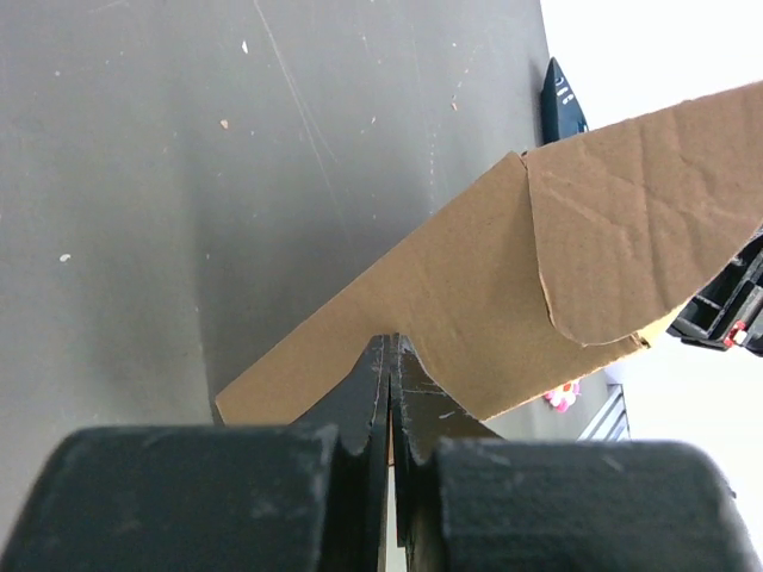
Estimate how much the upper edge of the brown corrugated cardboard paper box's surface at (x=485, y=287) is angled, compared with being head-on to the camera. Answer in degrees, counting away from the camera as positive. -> -5
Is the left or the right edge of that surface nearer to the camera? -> Right.
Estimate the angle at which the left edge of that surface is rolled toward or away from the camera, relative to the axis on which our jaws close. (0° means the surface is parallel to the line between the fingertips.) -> 29° away.
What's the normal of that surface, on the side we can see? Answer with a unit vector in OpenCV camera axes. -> x=-0.52, y=0.09, z=-0.85
